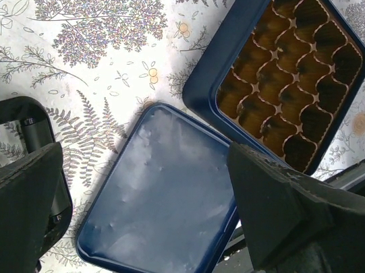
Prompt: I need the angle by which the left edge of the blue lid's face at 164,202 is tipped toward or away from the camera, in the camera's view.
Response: 28 degrees toward the camera

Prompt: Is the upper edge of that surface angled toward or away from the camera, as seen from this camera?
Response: Toward the camera

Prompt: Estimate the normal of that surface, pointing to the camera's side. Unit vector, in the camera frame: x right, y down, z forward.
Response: [0.49, 0.20, -0.85]

